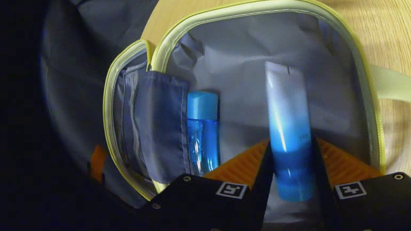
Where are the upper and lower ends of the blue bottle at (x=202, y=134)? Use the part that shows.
(x=203, y=91) and (x=207, y=175)

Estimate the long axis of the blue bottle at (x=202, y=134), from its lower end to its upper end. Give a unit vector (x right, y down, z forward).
x=0.04, y=-1.00, z=-0.09

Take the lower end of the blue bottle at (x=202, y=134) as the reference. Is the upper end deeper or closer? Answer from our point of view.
Closer.

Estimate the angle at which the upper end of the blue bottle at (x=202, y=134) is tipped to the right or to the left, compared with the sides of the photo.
3 degrees left.

